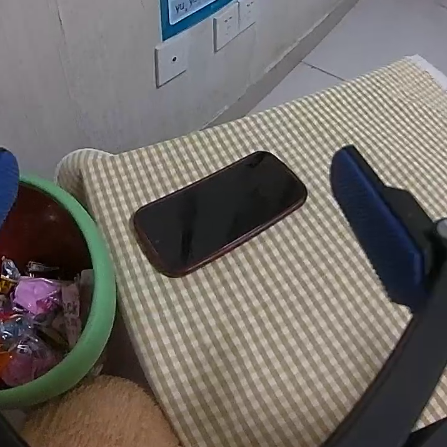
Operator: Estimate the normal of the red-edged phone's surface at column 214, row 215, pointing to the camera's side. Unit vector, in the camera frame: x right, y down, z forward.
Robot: [0.08, -0.48, -0.87]
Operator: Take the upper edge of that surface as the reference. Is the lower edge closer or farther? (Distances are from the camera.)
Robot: Closer.
